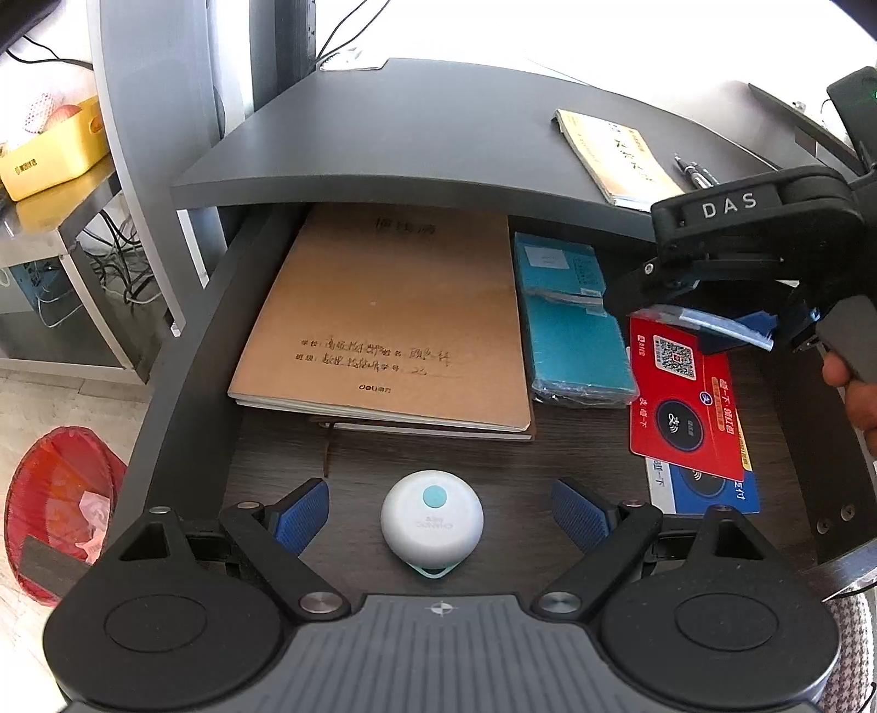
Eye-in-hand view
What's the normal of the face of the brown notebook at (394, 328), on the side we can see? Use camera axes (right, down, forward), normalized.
[0.15, -0.62, -0.77]
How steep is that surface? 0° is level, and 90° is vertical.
4°
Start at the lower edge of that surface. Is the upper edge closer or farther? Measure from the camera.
farther
